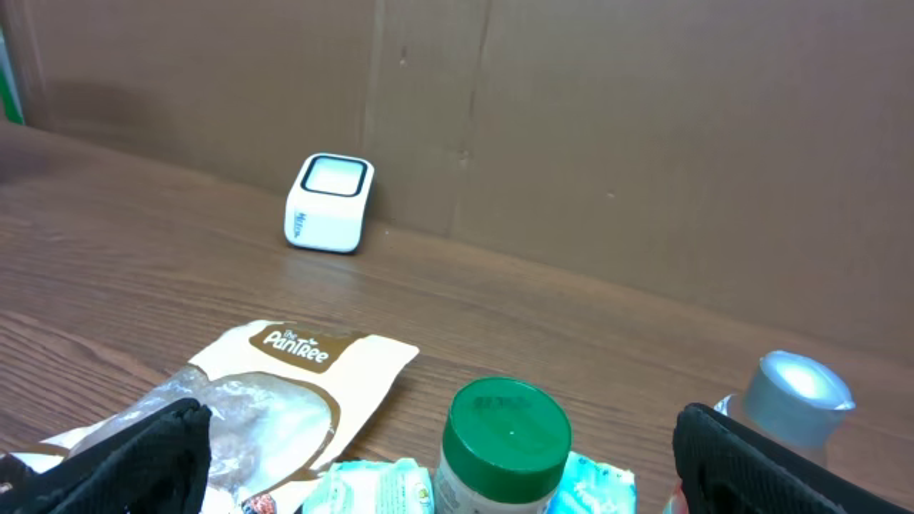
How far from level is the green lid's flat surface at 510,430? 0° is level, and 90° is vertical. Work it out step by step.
Normal (right, down, forward): [0.16, -0.87, -0.46]
Up: [0.16, -0.89, -0.42]
Result: 3°
